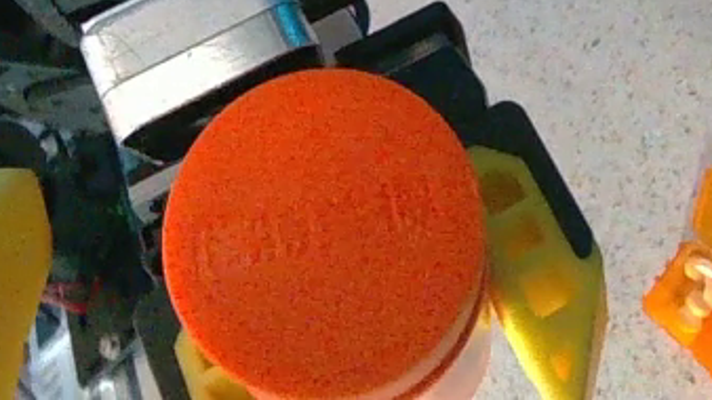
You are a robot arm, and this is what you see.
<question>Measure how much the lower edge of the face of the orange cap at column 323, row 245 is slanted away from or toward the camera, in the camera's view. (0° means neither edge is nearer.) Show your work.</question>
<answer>Normal (right, down, forward): [-0.11, -0.30, -0.95]
Result: 15 degrees toward</answer>
